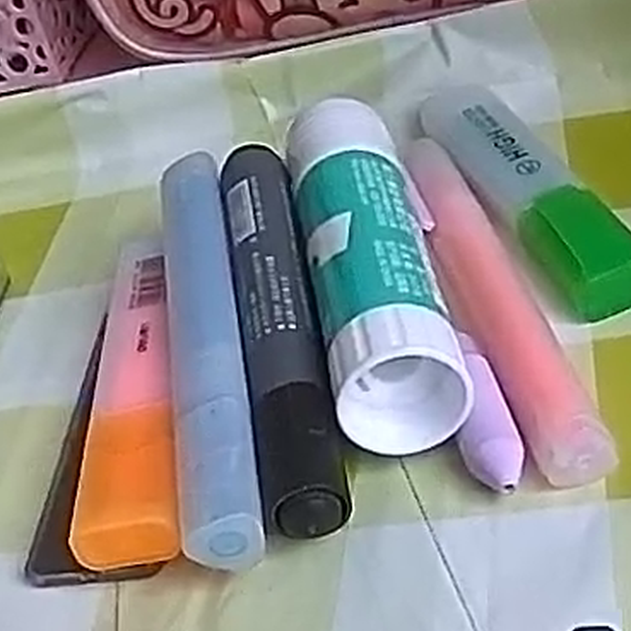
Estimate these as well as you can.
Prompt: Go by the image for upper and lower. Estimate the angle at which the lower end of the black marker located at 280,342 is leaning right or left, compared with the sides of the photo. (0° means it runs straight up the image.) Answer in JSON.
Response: {"direction": "right", "degrees": 10}

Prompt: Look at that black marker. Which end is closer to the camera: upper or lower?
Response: The lower end.

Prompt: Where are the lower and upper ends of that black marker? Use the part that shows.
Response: 313,538 and 246,146

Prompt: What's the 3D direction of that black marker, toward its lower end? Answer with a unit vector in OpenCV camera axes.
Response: x=0.14, y=0.67, z=-0.73

